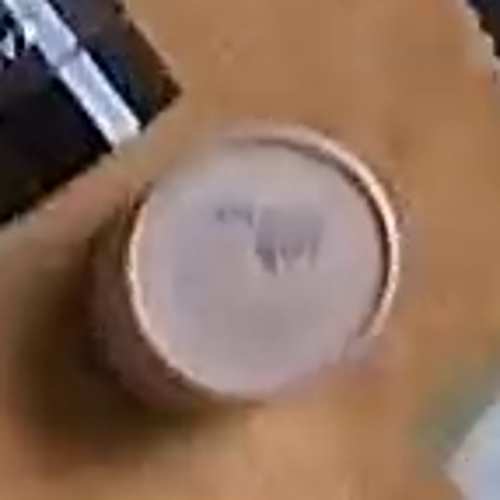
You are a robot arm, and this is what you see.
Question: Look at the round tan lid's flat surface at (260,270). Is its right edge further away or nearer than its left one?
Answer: further away

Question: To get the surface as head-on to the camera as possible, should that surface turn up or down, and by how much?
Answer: turn it down by 5°

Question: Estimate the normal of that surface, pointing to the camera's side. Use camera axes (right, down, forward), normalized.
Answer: (0.31, -0.09, -0.94)

